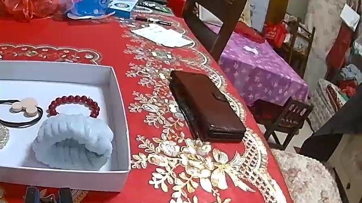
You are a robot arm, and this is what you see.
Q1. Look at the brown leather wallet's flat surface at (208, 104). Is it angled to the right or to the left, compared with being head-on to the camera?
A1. right

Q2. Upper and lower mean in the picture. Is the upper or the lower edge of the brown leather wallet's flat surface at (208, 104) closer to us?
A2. lower

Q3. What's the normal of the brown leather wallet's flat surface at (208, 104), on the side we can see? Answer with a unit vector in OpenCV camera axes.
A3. [0.30, -0.82, -0.50]

